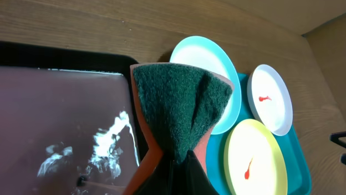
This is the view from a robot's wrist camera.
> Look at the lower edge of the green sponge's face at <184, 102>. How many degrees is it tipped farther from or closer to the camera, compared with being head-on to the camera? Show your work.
Normal (right, down, forward): (0.08, 0.06, -1.00)
Result: 5 degrees farther
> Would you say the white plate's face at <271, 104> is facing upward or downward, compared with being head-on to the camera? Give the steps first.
Normal (right, down, forward): (0.51, -0.24, -0.82)
Result: up
